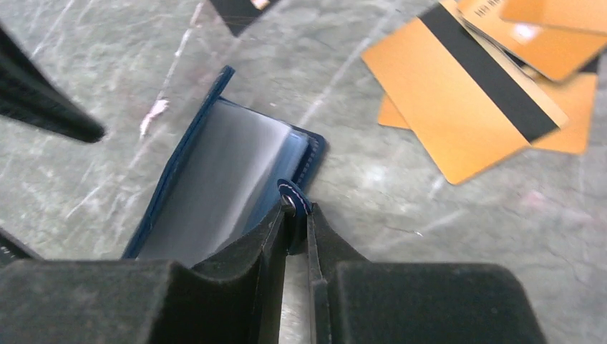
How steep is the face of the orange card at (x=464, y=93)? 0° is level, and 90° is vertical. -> 0 degrees
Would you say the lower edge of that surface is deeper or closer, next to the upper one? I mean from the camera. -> closer
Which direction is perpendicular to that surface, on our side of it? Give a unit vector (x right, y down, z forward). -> [-0.36, -0.25, -0.90]
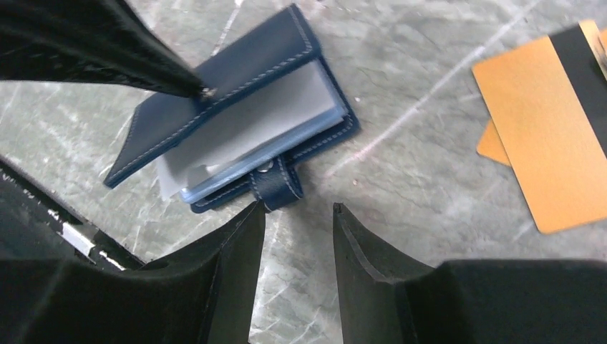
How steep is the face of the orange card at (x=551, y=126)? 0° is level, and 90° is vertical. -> 0 degrees
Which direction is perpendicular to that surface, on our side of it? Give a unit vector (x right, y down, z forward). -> [-0.27, -0.05, -0.96]
